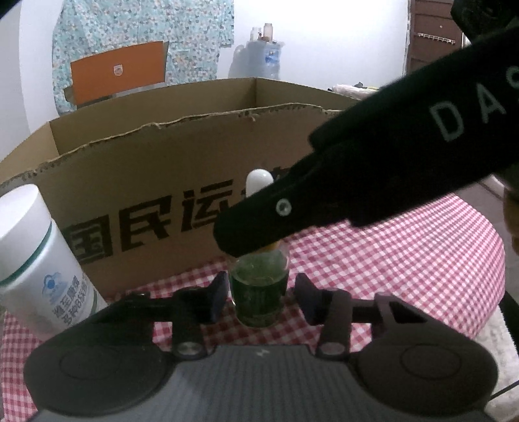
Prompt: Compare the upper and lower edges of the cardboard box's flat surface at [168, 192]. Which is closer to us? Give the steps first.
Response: Normal (right, down, forward): [0.49, 0.56, -0.67]
Result: Upper.

